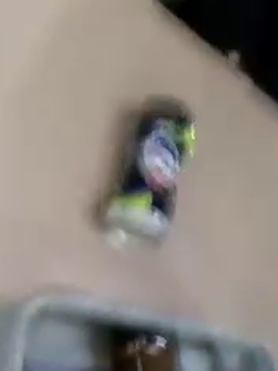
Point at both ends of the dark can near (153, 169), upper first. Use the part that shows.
(174, 100) and (133, 239)
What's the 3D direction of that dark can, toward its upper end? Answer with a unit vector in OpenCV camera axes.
[0.24, -0.83, 0.51]
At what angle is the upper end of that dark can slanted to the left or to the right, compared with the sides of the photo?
16 degrees to the right
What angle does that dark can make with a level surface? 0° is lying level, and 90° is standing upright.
1 degree
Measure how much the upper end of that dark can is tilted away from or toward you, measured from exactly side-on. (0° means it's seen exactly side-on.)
33 degrees away from me
